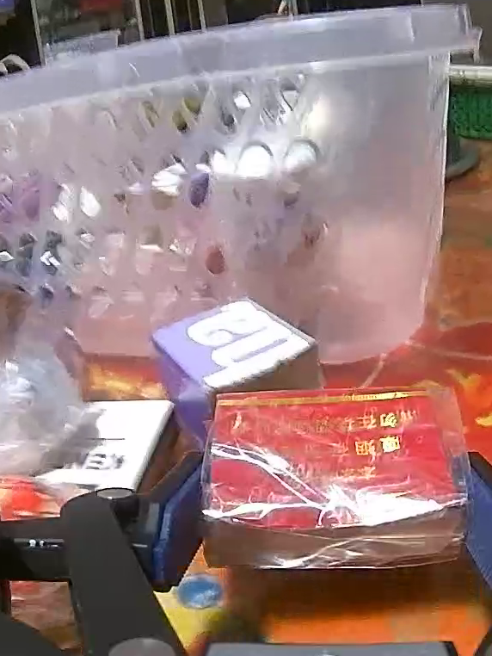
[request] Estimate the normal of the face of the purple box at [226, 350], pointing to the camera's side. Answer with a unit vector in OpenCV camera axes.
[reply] [-0.20, -0.84, -0.50]
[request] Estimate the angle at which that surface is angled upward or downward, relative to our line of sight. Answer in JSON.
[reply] {"direction": "up", "degrees": 57}
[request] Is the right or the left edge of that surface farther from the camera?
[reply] The left edge
